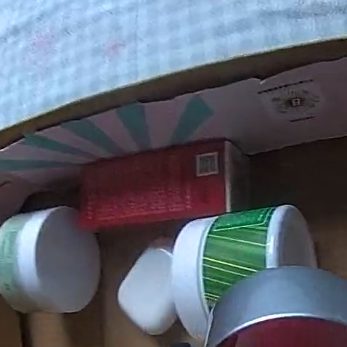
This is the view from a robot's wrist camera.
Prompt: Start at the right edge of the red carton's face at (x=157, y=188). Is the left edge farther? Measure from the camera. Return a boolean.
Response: true

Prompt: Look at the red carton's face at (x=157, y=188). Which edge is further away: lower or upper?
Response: the upper edge

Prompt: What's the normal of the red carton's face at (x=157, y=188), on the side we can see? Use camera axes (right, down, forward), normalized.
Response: [-0.47, -0.21, -0.86]

